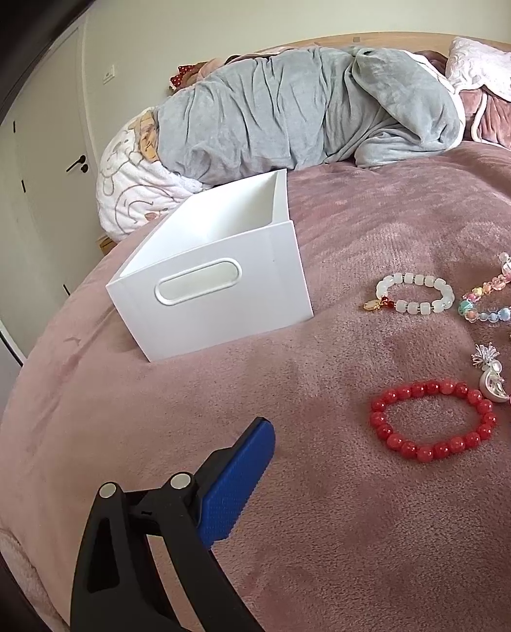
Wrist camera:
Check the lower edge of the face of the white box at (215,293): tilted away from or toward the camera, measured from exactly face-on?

away

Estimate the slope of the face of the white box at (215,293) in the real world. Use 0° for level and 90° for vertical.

88°

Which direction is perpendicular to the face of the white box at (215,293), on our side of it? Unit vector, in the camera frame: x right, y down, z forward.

(-0.03, 0.57, -0.82)

